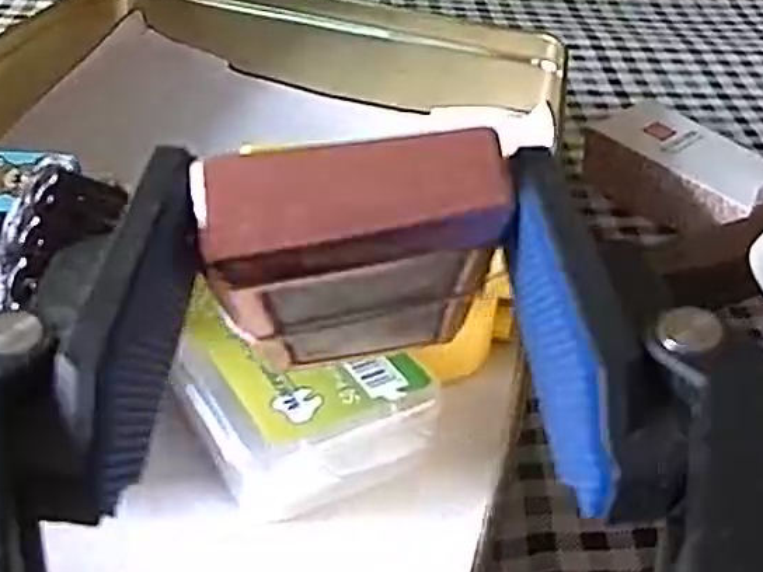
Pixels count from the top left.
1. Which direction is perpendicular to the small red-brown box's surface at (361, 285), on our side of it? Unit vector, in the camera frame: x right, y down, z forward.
(0.18, 0.88, -0.44)
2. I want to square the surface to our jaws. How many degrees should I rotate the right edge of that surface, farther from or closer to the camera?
Turn it 9° closer to the camera
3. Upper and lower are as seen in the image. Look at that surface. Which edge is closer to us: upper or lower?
The upper edge
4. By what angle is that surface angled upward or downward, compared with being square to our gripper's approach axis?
25° downward
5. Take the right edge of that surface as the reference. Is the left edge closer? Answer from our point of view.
Yes
